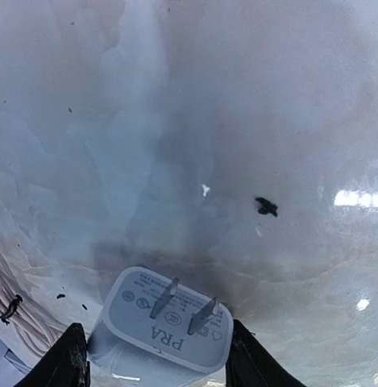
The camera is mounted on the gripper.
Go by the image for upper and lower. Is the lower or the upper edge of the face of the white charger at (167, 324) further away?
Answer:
upper
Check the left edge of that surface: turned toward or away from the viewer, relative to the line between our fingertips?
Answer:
toward
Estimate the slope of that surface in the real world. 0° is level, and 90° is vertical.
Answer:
82°
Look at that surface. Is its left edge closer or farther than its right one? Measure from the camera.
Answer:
closer
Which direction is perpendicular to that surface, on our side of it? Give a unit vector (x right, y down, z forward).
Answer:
x=0.36, y=-0.64, z=-0.68
